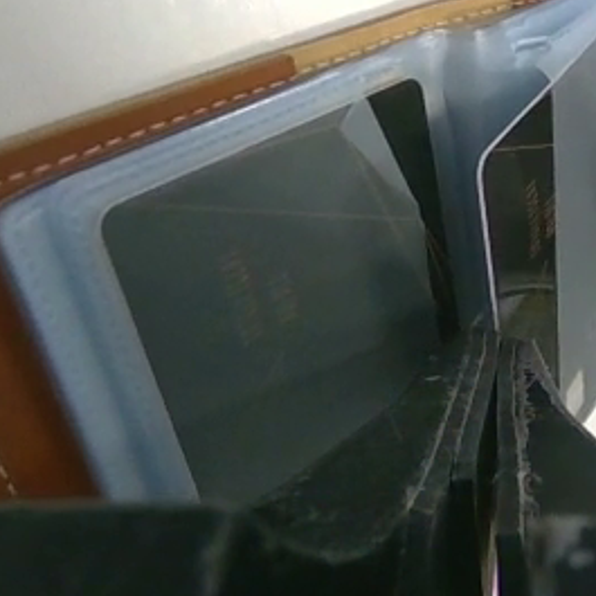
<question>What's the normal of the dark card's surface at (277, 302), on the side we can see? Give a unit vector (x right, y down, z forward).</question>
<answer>[0.47, 0.43, -0.77]</answer>
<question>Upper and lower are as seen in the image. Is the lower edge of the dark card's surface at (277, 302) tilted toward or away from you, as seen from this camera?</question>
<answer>Away from me</answer>
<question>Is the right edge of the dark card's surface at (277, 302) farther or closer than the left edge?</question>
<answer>Farther</answer>
